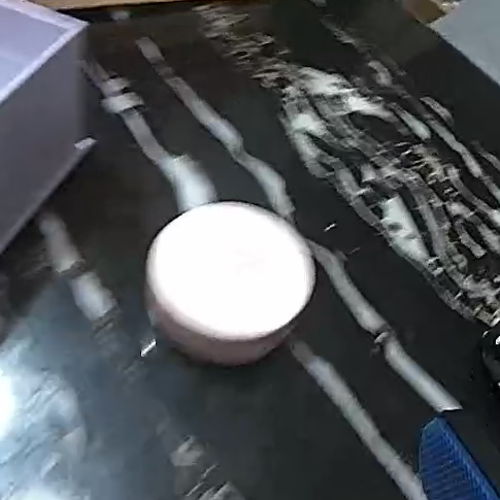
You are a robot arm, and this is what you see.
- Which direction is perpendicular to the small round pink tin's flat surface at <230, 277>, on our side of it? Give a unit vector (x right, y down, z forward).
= x=0.19, y=-0.57, z=-0.80
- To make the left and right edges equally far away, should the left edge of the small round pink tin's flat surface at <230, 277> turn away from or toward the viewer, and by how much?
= Turn it 12° away from the viewer.
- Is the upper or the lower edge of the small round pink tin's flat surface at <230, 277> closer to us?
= The lower edge.
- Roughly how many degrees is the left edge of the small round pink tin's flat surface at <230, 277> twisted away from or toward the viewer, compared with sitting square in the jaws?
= 6° toward the viewer.
